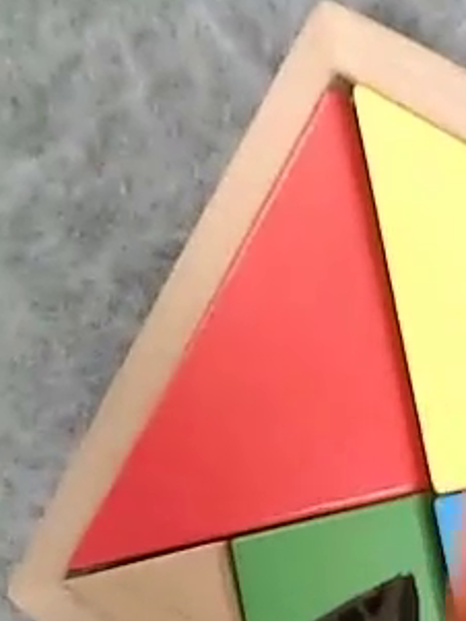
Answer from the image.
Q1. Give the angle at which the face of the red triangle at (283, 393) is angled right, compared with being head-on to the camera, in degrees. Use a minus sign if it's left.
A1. -30

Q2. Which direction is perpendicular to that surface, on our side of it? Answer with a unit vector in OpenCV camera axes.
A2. x=-0.54, y=-0.16, z=-0.83

